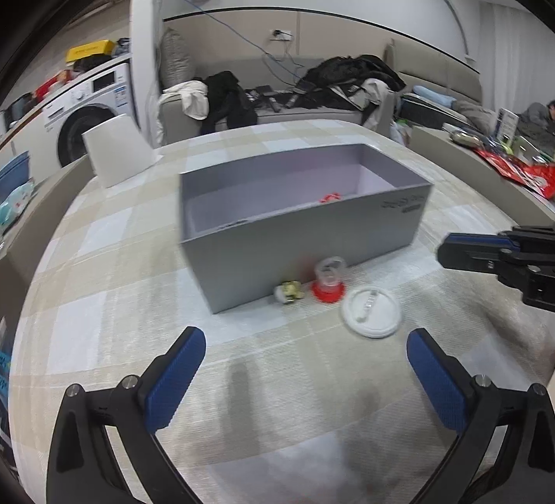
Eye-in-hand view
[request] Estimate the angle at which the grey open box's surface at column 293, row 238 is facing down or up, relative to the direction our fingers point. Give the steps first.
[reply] Normal (right, down, forward): [0.35, 0.62, -0.70]
Fingers: [0.10, -0.21, 0.97]
Result: Down by 31 degrees.
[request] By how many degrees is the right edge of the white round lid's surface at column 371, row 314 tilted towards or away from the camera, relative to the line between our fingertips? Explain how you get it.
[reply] Normal (right, down, forward): [-0.04, -0.75, -0.66]
Line between the fingertips: [1.00, 0.00, -0.10]
Result: Away by 1 degree.
